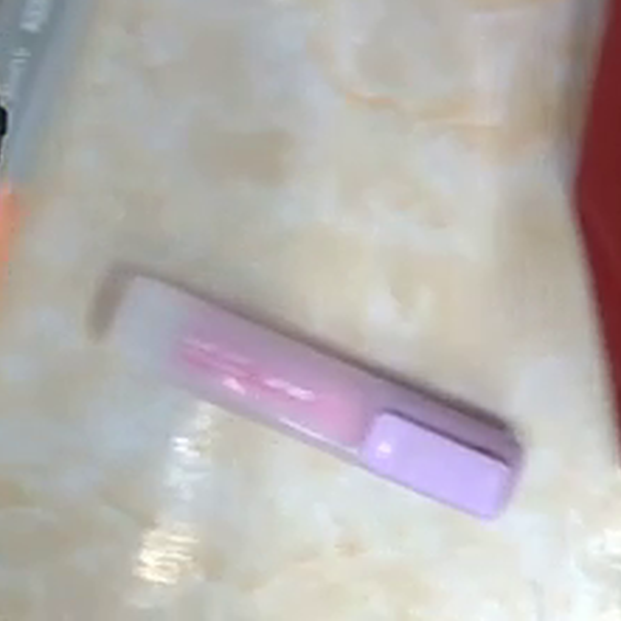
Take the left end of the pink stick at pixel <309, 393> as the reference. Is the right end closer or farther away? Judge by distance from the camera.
farther away
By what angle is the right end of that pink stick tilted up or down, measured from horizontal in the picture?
down by 25 deg
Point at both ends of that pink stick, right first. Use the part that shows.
<514, 486> and <113, 303>
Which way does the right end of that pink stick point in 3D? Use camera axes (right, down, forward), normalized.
x=0.90, y=0.40, z=0.15
